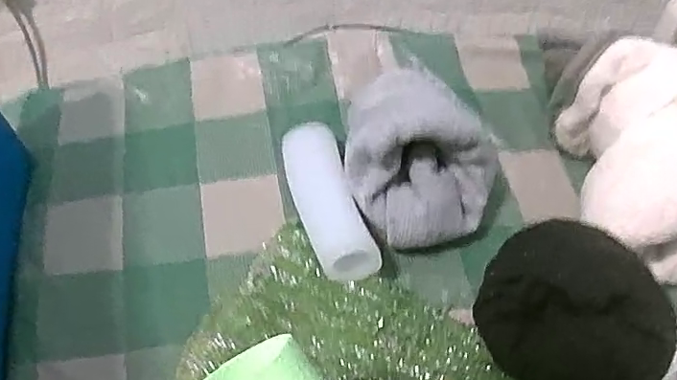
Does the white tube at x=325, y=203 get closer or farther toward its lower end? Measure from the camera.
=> Closer.
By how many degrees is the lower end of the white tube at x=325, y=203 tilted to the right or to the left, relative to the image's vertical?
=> Right by 20°.
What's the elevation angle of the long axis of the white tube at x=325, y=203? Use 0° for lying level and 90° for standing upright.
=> 2°.
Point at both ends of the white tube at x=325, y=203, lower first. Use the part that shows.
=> x=353, y=282 and x=297, y=125
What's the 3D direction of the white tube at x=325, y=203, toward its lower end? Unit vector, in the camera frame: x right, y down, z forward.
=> x=0.26, y=0.71, z=-0.66
